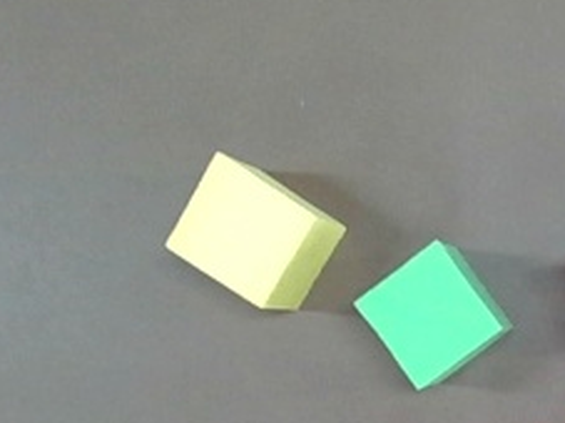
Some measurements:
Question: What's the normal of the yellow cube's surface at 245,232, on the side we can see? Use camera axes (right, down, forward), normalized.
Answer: (-0.36, -0.08, -0.93)

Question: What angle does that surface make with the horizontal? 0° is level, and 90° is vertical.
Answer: 2 degrees

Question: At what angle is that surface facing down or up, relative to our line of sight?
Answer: 4 degrees up

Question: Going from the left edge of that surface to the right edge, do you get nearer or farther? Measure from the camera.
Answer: nearer

